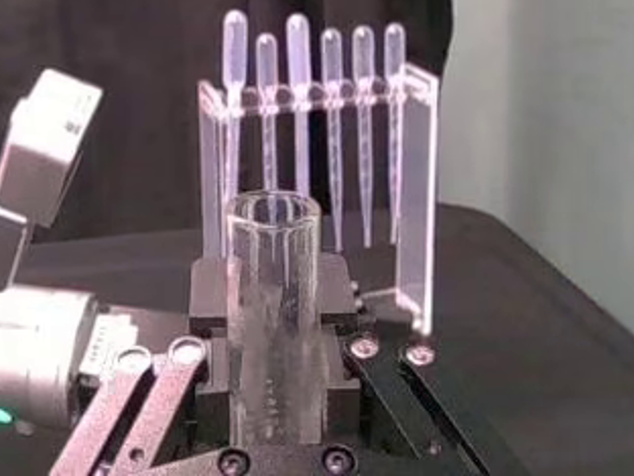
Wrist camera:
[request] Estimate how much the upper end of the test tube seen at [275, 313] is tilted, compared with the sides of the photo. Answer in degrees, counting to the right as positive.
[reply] 0
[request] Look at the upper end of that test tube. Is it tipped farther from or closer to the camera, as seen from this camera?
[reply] closer to the camera
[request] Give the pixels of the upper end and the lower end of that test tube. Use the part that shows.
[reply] [274, 191] and [275, 447]
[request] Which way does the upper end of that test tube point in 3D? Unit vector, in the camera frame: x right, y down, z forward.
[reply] (0.00, -0.99, -0.14)
